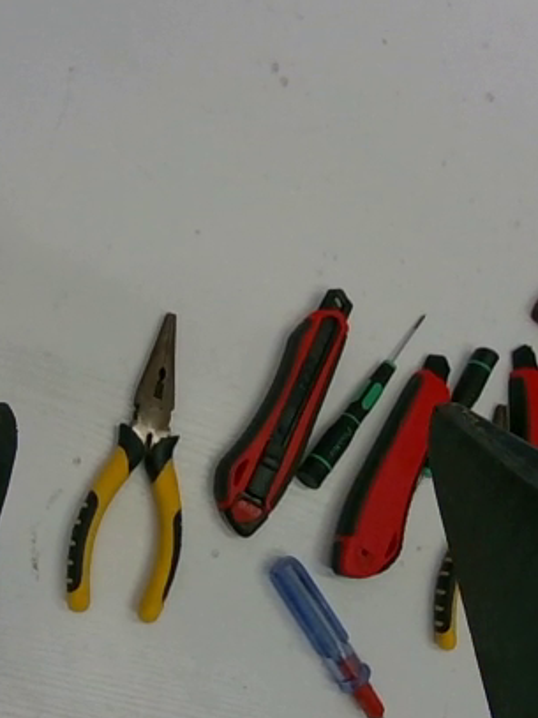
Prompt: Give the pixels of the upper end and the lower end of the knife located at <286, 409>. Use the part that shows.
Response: <341, 290> and <230, 530>

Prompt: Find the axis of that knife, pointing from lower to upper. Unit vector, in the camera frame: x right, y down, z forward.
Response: (0.41, -0.85, 0.32)

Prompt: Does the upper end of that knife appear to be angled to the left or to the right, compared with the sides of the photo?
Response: to the right

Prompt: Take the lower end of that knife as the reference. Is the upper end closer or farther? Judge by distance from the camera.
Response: farther

